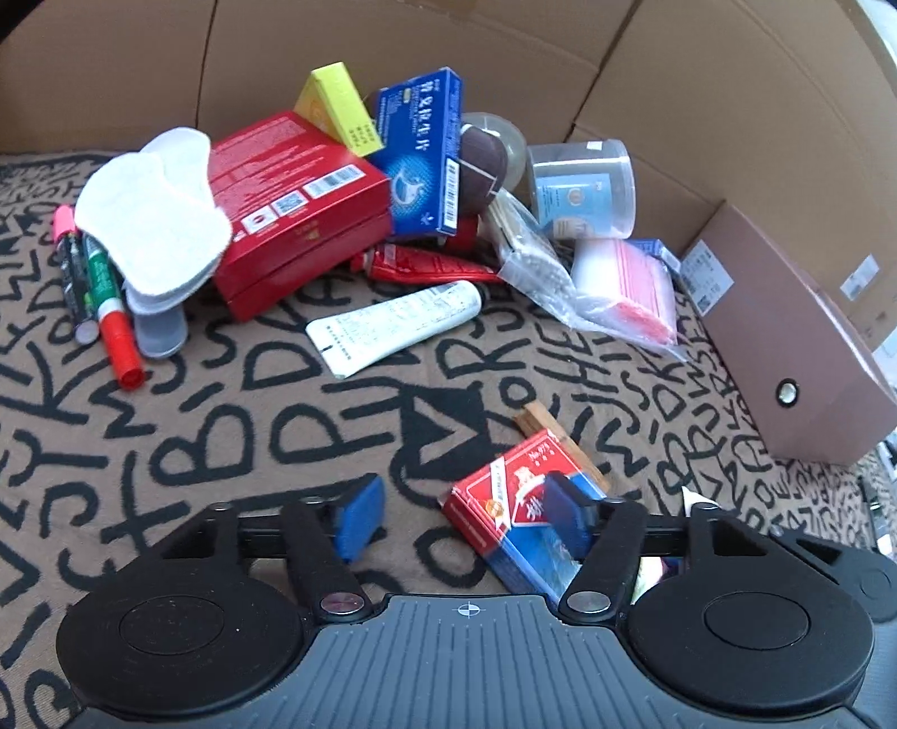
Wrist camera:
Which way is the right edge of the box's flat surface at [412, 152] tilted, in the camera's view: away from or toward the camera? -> toward the camera
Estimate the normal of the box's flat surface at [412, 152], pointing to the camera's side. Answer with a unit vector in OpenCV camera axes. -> (-0.54, 0.07, -0.84)
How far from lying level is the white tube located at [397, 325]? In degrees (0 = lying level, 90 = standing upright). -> 9°
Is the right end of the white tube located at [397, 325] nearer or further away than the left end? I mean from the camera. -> further away
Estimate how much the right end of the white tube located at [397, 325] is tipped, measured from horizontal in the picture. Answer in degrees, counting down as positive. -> -21
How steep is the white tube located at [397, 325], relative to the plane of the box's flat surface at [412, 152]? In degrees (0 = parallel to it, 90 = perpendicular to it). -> 60°
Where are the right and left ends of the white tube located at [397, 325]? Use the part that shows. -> [479, 293] and [315, 358]
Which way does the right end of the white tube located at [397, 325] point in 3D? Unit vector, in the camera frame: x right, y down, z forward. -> (0.78, -0.37, 0.51)
